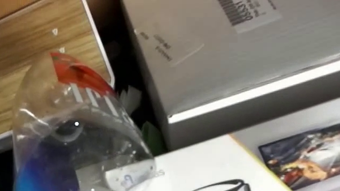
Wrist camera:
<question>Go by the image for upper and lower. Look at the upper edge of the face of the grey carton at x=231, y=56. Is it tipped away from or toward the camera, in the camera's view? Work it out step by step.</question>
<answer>Normal (right, down, forward): (-0.11, -0.56, -0.82)
Result: away from the camera</answer>
